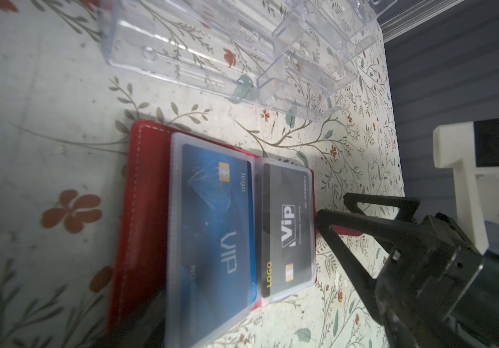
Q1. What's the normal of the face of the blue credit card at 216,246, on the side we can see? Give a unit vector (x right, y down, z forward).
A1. (0.66, -0.15, -0.73)

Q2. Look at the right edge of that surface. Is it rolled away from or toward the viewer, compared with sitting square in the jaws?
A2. away

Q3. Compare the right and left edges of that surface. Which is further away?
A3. right

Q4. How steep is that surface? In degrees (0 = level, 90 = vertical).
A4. 3°

